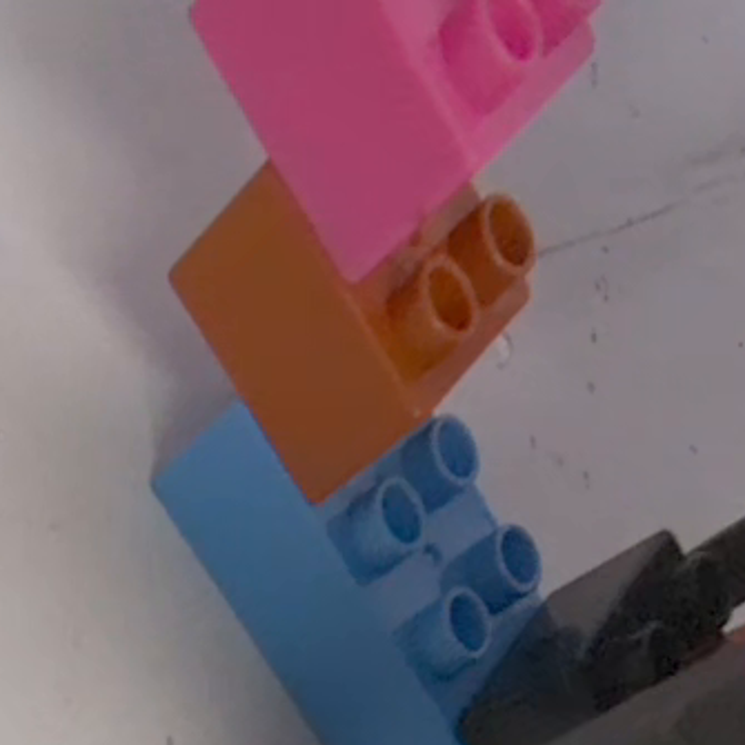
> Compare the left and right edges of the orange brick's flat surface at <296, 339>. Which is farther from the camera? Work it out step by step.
Normal (right, down, forward): [-0.41, 0.21, -0.89]
Result: Left.
